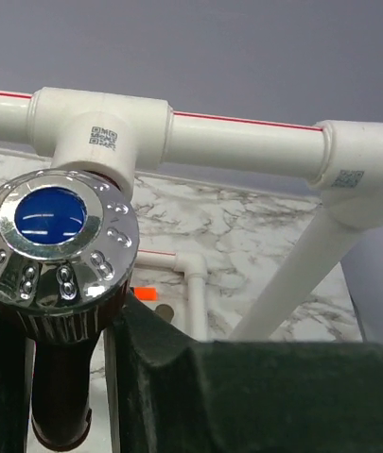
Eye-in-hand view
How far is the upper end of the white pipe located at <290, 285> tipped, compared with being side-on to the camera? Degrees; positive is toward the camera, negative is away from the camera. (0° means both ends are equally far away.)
50
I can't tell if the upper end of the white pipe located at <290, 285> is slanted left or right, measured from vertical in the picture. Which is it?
right
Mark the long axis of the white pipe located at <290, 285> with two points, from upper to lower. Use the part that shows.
<344, 220> and <239, 346>
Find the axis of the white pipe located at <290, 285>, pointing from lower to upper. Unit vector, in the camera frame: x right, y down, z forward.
(0.23, -0.65, -0.72)
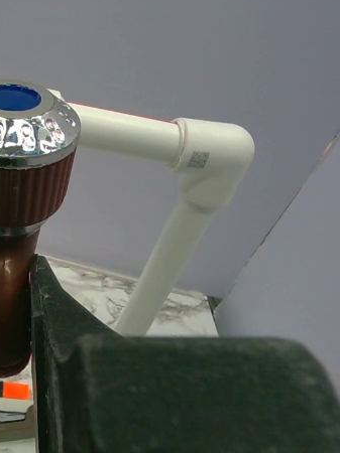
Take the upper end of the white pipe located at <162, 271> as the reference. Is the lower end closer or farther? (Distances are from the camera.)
farther
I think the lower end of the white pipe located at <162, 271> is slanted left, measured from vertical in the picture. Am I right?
yes
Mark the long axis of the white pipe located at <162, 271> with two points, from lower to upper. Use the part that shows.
<126, 336> and <199, 204>
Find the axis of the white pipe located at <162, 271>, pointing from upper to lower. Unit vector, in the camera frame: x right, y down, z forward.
(-0.38, 0.77, 0.51)
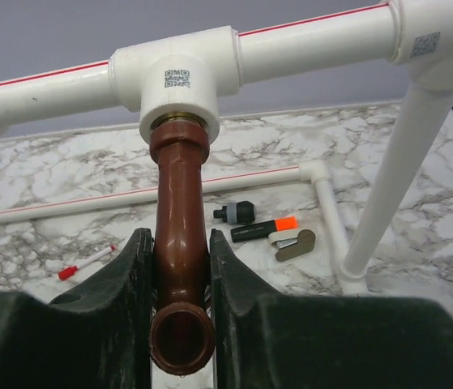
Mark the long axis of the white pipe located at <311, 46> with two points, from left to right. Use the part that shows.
<239, 61> and <396, 27>
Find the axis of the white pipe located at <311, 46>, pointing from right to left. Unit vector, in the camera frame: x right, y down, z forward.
(-0.99, 0.15, 0.07)
